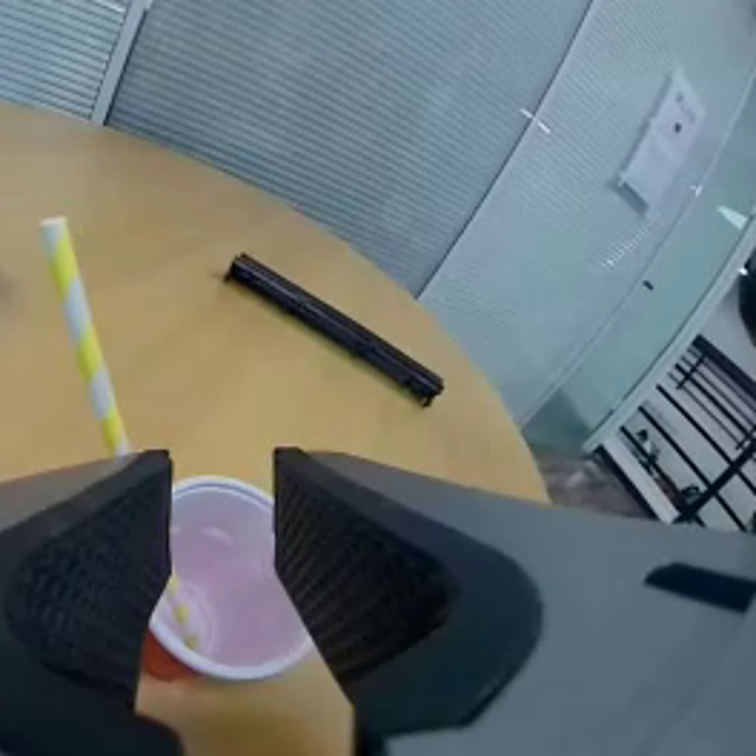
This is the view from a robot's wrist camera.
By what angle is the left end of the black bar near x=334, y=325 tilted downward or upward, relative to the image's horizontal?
32 deg up
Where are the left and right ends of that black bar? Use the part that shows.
x=233, y=261 and x=441, y=392
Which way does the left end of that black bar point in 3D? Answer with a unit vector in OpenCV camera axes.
[-0.82, -0.52, -0.23]
